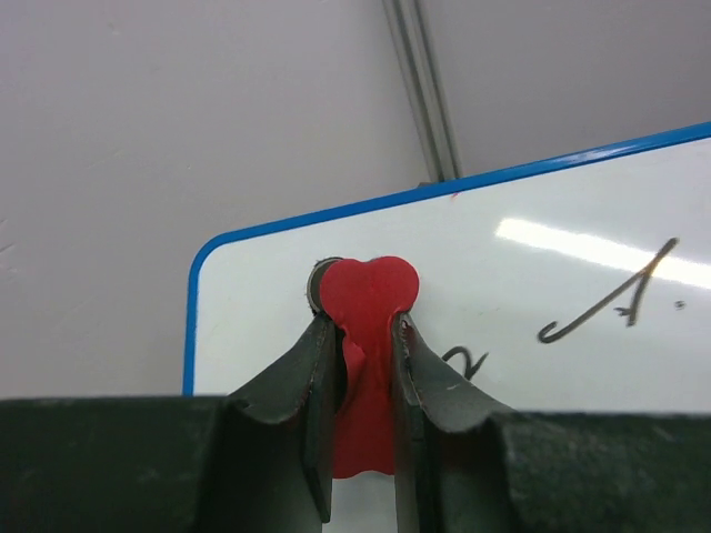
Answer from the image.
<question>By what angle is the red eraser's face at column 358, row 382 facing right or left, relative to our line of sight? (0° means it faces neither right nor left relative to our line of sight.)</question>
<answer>Left by 1°.</answer>
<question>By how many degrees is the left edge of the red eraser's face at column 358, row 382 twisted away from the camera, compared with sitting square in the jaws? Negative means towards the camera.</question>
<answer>-1</answer>
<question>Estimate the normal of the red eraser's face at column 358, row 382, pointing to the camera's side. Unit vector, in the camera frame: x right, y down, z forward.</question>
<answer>(-0.02, -0.19, -0.98)</answer>
